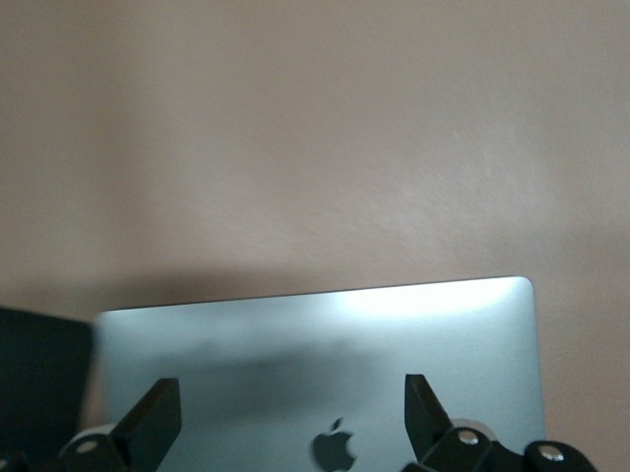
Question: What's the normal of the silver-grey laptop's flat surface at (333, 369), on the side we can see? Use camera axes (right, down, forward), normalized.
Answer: (0.03, -0.04, -1.00)

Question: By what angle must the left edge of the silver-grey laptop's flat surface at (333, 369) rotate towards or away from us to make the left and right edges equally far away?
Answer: turn it 4° away from us

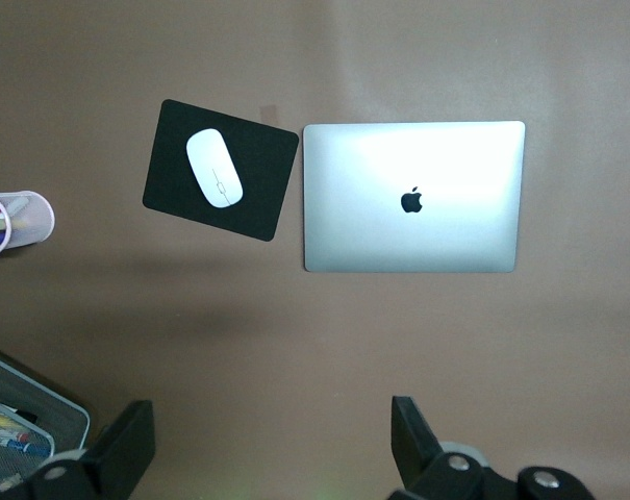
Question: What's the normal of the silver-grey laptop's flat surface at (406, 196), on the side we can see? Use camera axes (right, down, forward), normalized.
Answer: (-0.04, 0.16, -0.99)

